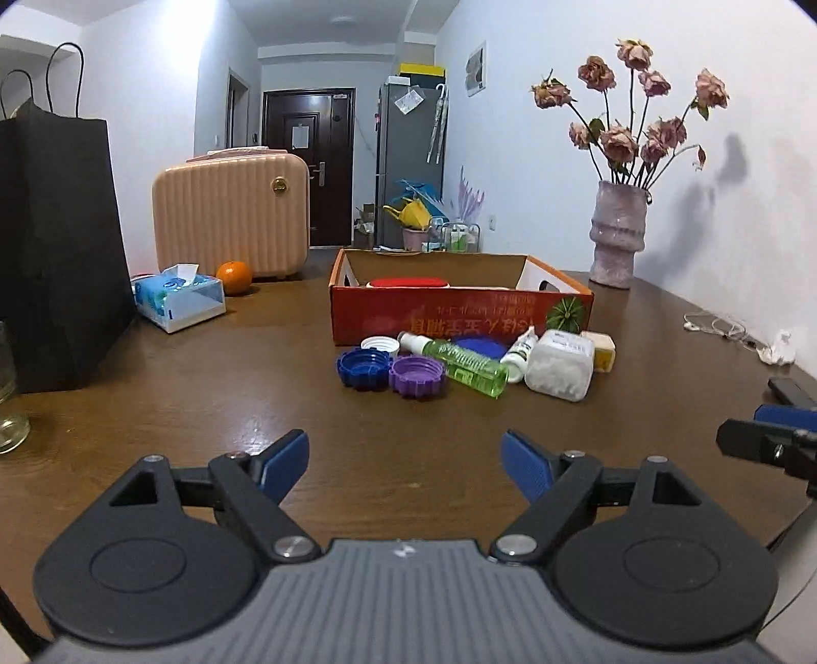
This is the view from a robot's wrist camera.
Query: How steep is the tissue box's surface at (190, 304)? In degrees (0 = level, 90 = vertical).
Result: 86 degrees
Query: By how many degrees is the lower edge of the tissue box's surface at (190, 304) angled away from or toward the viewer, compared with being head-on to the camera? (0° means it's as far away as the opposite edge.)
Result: Away by 7 degrees
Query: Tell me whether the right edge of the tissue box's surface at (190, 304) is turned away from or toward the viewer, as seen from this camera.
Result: Away
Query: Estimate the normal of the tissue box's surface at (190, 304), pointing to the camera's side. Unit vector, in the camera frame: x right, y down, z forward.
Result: x=0.86, y=0.17, z=-0.49
